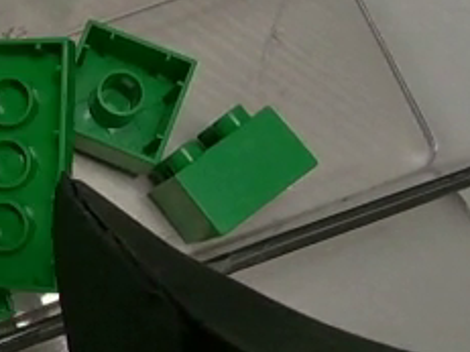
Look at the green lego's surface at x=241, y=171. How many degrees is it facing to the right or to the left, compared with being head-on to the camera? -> To the right by 18 deg.
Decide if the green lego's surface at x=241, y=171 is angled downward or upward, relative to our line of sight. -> Upward.
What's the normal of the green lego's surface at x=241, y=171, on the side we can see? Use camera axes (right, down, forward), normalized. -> [0.30, -0.17, -0.94]
